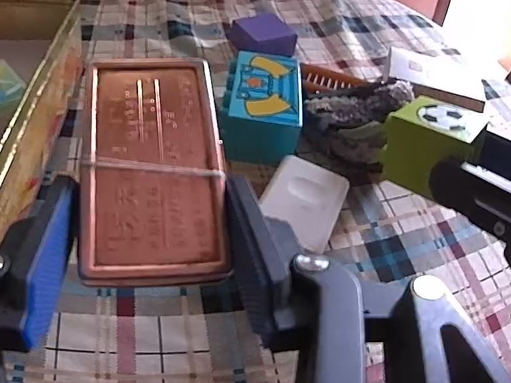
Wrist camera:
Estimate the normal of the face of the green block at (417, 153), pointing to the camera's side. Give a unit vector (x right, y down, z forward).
[-0.70, 0.39, -0.60]
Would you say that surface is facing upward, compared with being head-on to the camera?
no
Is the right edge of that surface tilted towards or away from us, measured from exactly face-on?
towards us
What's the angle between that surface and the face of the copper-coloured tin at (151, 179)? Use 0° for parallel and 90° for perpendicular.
79°
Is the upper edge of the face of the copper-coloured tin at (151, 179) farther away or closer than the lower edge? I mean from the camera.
farther away
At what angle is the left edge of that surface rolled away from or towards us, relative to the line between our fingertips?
3° towards us
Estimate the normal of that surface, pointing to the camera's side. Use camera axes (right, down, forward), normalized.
[0.29, -0.35, -0.89]
